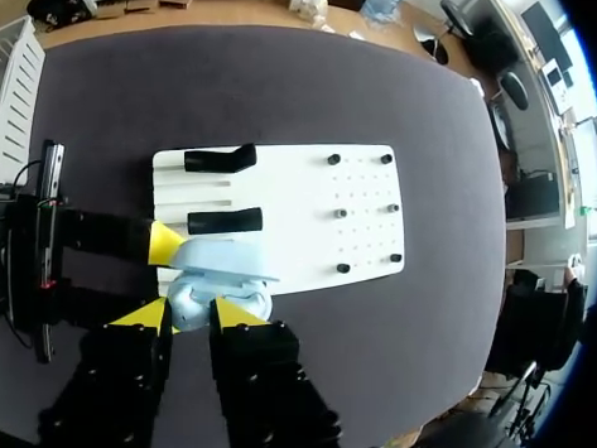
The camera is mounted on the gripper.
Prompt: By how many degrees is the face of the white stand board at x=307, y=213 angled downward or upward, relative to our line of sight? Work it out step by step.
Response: Normal (right, down, forward): [0.33, -0.04, -0.94]
Result: 5° upward

